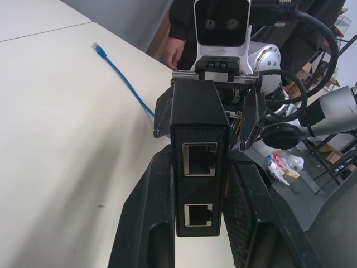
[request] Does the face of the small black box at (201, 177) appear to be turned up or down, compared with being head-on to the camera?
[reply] down
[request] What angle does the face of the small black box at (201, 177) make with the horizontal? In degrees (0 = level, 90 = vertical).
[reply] 81°
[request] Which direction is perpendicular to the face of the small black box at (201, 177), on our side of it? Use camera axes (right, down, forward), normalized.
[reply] [-0.06, 0.38, -0.92]
